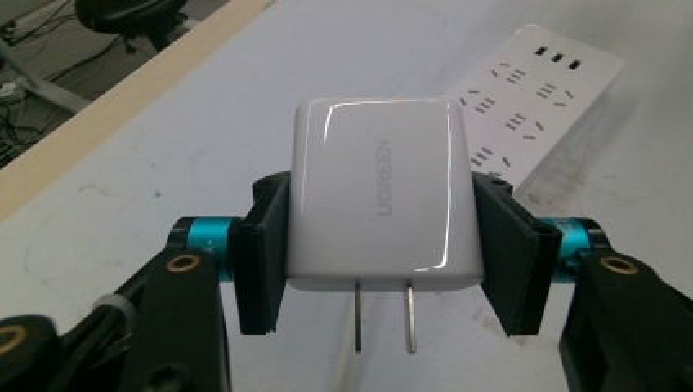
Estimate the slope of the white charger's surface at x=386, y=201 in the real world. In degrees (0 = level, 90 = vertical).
15 degrees
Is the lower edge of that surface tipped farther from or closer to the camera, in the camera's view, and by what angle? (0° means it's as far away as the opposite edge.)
Closer by 20 degrees
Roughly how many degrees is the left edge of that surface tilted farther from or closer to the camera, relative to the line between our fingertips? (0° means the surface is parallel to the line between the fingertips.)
Farther by 3 degrees
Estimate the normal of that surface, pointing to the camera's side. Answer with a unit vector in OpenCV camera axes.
[-0.06, -0.35, -0.93]
